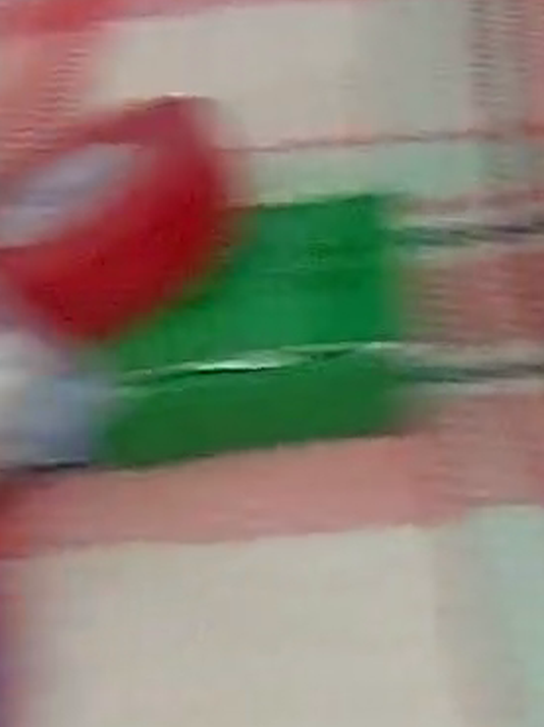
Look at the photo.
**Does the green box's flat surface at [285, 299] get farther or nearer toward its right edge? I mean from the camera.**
nearer

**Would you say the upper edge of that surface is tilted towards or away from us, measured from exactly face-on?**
away

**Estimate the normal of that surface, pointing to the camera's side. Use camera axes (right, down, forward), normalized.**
(-0.12, -0.79, -0.60)

